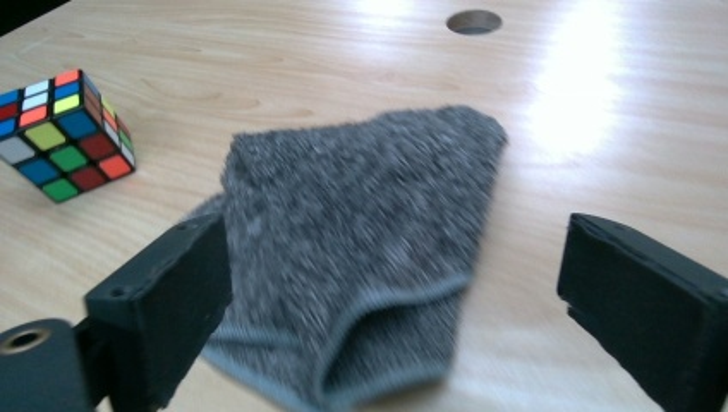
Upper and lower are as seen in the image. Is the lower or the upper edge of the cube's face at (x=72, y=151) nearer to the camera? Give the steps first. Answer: Normal (right, down, forward): (0.49, 0.63, -0.61)
Result: upper
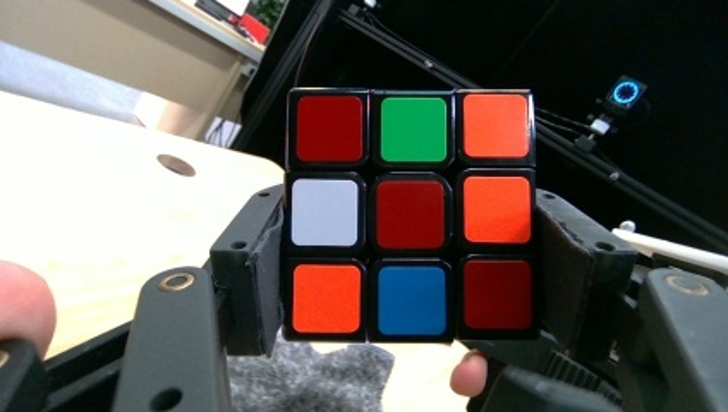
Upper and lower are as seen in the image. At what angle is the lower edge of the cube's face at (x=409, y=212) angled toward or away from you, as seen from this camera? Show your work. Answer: Normal (right, down, forward): (-0.02, -0.09, -1.00)
Result: toward by 4 deg
